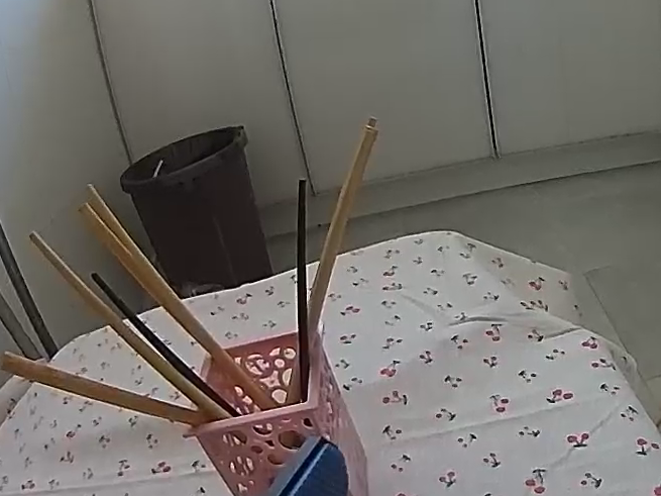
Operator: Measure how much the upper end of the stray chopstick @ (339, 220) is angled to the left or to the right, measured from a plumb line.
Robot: to the right by 33 degrees
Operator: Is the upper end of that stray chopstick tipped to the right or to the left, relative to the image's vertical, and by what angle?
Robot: to the right by 18 degrees
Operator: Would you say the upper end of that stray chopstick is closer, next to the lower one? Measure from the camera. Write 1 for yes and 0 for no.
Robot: 1
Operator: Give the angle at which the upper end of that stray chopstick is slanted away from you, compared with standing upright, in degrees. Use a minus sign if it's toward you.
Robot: 4
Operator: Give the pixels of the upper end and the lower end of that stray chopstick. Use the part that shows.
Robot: (375, 118) and (309, 323)
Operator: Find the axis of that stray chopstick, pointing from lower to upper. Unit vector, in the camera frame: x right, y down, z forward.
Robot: [0.28, -0.91, -0.31]
